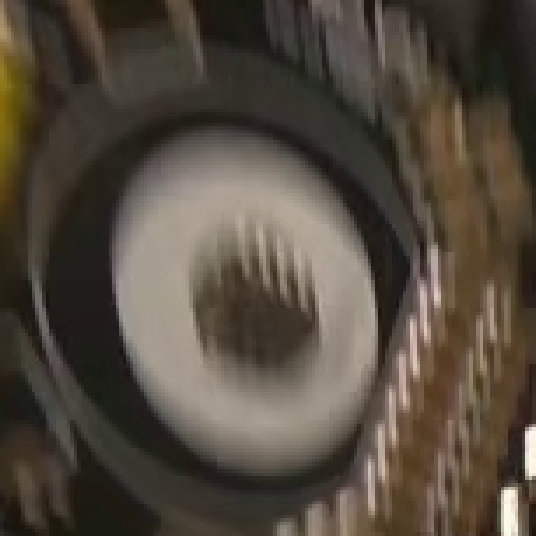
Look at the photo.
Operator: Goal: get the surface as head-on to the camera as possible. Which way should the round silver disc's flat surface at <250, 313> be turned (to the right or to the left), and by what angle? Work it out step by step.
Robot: Normal (right, down, forward): [0.63, 0.02, -0.78]
Result: Turn it to the left by 38 degrees.
